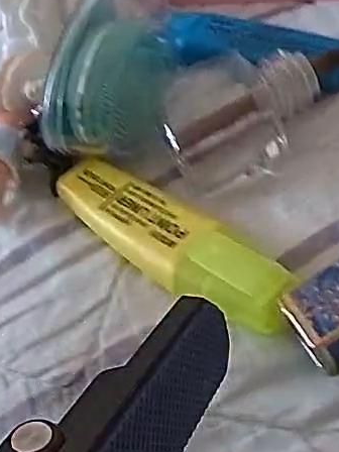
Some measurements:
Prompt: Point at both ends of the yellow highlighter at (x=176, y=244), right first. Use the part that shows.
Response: (x=292, y=316) and (x=66, y=164)

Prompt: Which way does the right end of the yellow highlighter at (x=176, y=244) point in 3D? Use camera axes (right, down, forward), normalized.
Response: x=0.60, y=0.37, z=-0.71

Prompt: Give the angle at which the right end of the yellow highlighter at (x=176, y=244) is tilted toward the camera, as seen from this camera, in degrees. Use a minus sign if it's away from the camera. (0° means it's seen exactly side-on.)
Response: 46

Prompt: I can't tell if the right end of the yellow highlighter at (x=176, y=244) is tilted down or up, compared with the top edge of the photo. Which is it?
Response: Down.

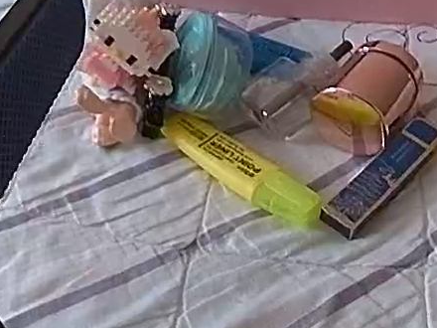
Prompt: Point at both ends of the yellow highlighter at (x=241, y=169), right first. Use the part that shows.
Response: (x=318, y=218) and (x=166, y=116)

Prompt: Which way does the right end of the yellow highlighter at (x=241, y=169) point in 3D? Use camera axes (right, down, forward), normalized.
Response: x=0.68, y=0.50, z=-0.54

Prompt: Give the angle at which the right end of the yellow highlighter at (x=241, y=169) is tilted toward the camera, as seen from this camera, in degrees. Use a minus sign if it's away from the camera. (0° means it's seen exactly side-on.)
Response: 31

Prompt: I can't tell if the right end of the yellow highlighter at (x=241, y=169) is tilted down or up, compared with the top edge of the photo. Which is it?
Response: Down.

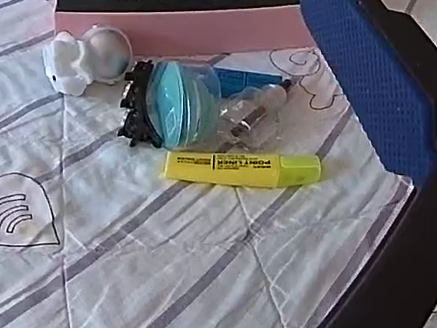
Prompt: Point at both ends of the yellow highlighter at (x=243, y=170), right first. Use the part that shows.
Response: (x=321, y=171) and (x=165, y=164)

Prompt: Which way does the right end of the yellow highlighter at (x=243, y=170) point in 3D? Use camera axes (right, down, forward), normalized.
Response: x=0.99, y=0.12, z=0.05

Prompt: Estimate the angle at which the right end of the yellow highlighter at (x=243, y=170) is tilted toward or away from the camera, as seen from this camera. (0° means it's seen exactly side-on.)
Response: Away from the camera by 5°.

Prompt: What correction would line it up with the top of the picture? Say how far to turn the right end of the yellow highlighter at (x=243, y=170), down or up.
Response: Turn it up by 3°.

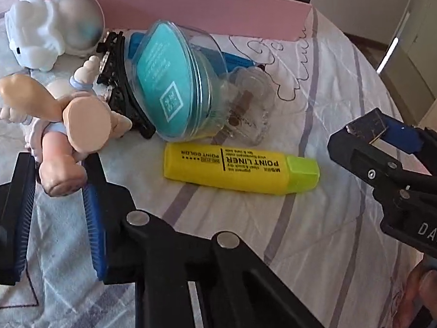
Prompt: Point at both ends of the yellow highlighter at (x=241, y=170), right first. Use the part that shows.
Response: (x=320, y=175) and (x=161, y=161)

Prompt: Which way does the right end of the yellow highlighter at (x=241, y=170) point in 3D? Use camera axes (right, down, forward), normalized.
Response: x=0.92, y=0.12, z=0.37

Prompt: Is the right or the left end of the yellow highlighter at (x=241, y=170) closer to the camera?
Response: The left end.

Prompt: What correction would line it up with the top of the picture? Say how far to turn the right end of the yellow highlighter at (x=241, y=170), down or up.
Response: Turn it up by 5°.

